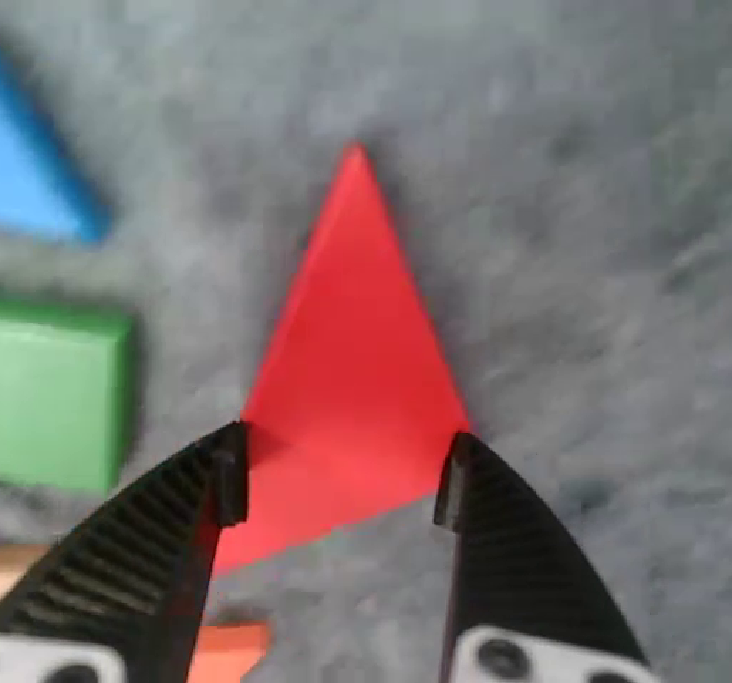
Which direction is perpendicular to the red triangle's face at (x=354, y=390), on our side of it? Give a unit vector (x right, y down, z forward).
x=0.09, y=0.49, z=-0.87

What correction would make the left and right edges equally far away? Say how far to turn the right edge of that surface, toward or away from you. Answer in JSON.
{"turn": "toward", "degrees": 5}

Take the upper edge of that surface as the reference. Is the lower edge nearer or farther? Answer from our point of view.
Farther.

